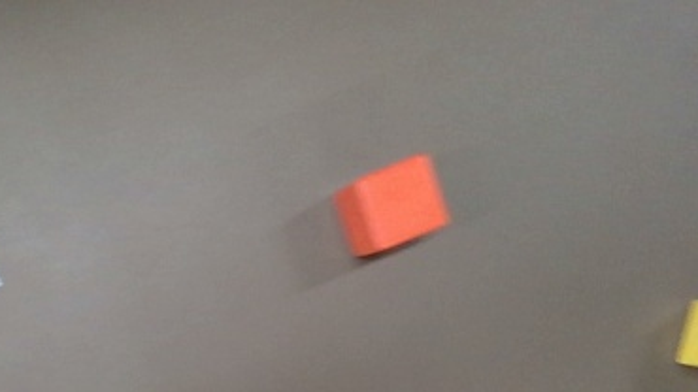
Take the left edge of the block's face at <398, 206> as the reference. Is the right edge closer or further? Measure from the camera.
Further
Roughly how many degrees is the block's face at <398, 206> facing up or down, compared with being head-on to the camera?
Up by 8°
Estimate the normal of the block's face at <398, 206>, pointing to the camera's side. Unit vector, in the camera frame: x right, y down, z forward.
x=0.36, y=-0.14, z=-0.92
